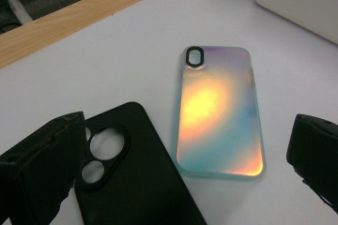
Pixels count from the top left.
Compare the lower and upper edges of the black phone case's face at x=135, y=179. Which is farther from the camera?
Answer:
upper
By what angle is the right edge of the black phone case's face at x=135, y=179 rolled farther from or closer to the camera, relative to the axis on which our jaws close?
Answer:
0 degrees
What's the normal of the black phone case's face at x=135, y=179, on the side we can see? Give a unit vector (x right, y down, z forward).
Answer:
[0.01, -0.51, -0.86]
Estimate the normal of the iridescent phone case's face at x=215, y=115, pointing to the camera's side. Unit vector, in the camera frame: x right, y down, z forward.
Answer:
[0.01, -0.51, -0.86]
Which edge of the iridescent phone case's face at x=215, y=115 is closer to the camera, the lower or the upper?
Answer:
lower
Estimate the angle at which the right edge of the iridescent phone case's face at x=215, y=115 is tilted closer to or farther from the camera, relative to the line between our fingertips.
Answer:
0 degrees
